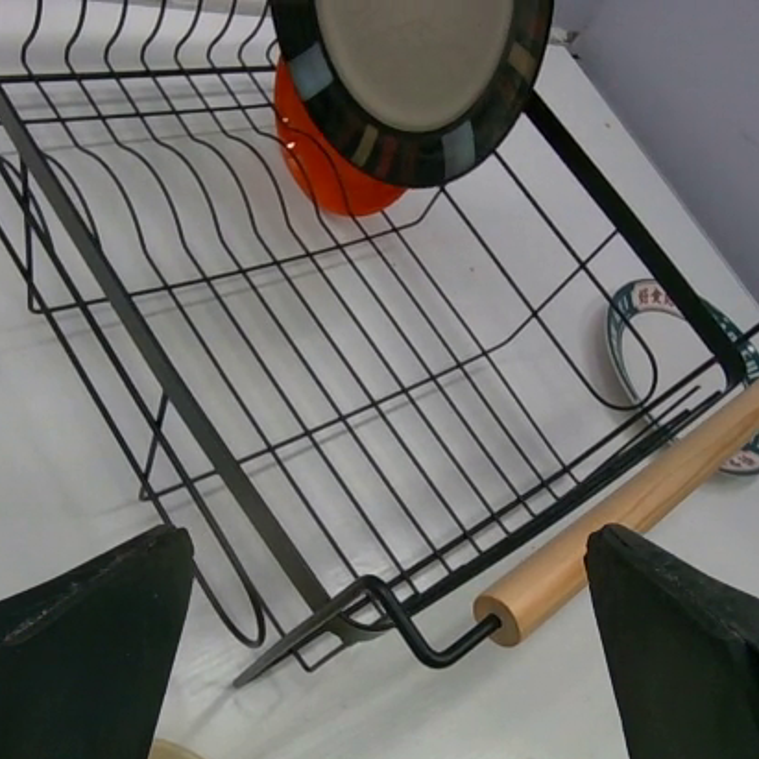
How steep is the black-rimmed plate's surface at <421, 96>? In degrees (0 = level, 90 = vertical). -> 84 degrees
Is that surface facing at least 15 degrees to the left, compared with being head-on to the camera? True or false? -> True
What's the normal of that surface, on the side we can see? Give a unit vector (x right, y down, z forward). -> [-0.56, 0.40, -0.73]
